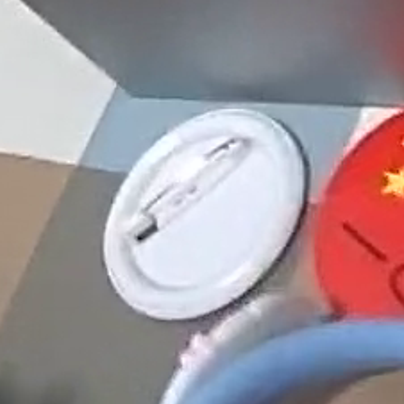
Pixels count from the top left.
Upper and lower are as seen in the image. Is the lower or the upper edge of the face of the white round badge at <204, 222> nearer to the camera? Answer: Lower
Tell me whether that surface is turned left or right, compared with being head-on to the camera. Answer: Left
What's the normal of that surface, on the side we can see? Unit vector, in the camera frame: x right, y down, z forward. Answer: [-0.55, -0.45, -0.71]
